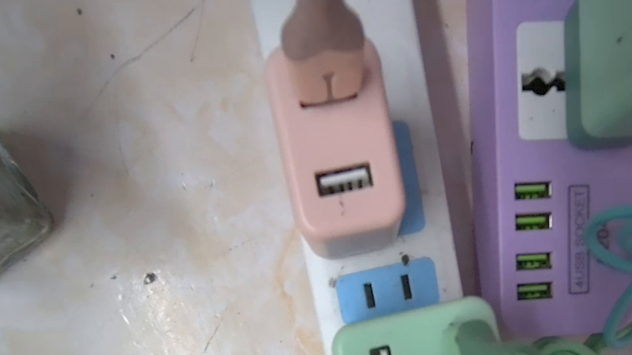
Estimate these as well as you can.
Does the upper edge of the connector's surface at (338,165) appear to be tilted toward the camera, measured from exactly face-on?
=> Nope
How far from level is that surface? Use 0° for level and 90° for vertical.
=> 3°
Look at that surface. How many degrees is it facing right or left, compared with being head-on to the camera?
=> 3° left
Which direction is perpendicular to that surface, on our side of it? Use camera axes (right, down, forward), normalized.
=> (-0.09, -0.17, -0.98)
